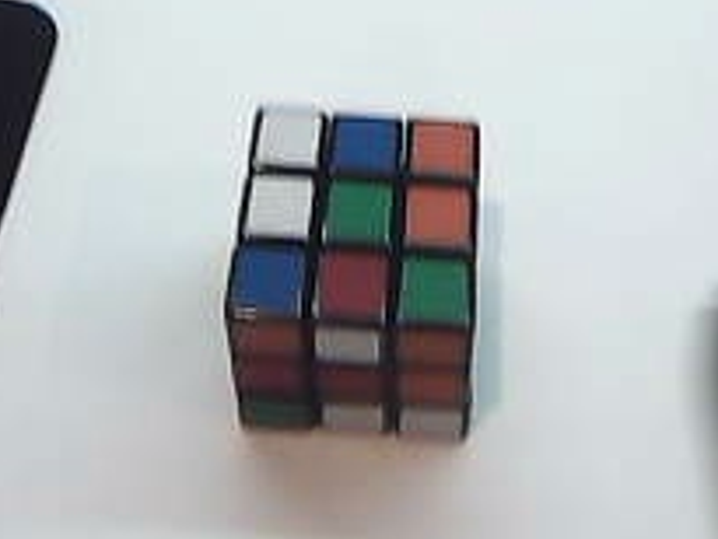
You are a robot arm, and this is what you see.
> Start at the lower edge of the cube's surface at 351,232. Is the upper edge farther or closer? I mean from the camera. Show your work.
Normal (right, down, forward): [0.01, -0.49, -0.87]
Result: Farther
